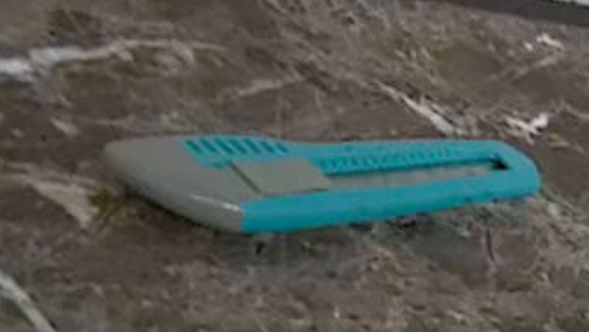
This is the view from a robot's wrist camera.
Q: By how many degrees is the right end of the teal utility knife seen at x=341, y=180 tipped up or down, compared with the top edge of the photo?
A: Up by 2 degrees.
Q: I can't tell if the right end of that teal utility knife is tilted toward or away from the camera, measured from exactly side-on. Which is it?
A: Away from the camera.
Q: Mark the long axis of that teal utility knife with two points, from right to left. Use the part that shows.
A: x=537, y=173 and x=114, y=188
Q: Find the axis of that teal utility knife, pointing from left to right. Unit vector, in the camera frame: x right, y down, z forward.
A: [0.73, -0.10, 0.67]
